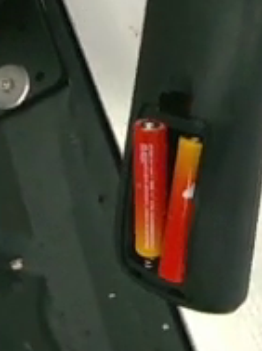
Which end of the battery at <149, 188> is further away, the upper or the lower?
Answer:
The lower end.
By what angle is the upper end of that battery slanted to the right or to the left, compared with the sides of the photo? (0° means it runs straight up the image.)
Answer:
0 degrees.
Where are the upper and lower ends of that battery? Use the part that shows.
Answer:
<149, 119> and <149, 260>
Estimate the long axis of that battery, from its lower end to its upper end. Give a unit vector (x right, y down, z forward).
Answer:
x=-0.01, y=-0.96, z=-0.27
